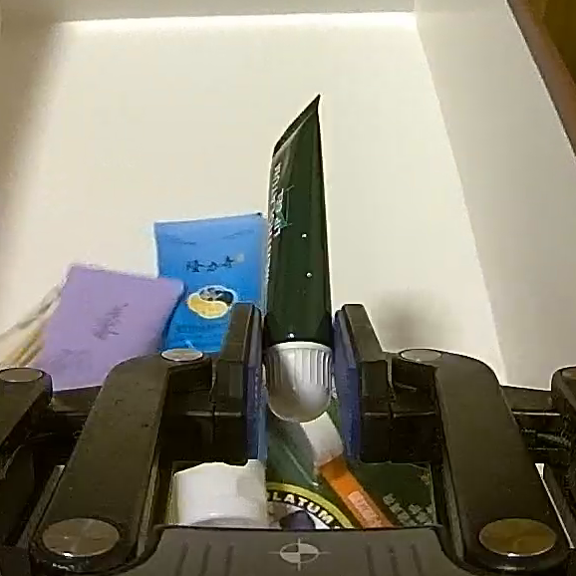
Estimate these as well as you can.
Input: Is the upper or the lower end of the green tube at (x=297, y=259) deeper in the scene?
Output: Upper
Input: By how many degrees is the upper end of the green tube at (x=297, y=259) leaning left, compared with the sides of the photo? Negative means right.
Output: -1
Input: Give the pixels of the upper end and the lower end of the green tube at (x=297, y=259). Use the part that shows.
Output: (x=299, y=97) and (x=295, y=421)
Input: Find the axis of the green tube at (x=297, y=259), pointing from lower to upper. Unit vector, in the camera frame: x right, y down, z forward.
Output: x=0.02, y=-0.79, z=0.62
